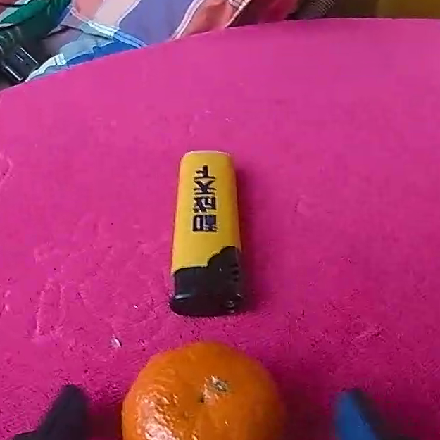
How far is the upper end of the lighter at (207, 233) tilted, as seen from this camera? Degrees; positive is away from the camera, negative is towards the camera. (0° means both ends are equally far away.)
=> 46
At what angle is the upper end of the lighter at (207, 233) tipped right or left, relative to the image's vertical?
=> 2° left
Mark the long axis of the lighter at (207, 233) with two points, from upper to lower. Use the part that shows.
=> (204, 150) and (209, 316)
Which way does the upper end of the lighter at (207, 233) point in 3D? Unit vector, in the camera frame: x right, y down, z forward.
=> (-0.04, -0.70, 0.71)
